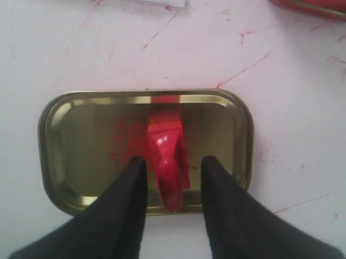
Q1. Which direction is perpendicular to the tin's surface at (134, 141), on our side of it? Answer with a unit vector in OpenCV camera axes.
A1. x=0.04, y=0.24, z=-0.97

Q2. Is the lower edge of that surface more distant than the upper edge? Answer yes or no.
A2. Yes

